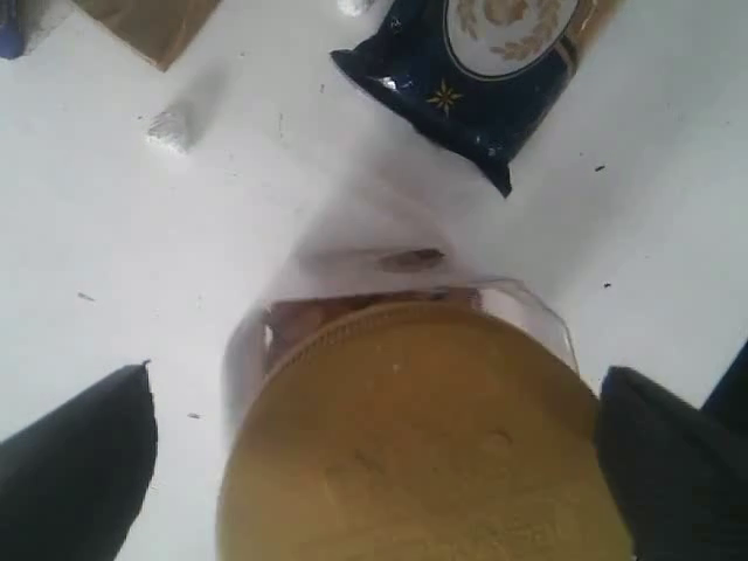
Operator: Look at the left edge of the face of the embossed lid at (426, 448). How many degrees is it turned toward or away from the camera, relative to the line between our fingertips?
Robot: 0°
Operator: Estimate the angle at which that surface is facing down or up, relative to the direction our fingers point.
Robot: up by 22°
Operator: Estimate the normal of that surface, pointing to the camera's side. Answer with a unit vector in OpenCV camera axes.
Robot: (0.01, 0.03, -1.00)
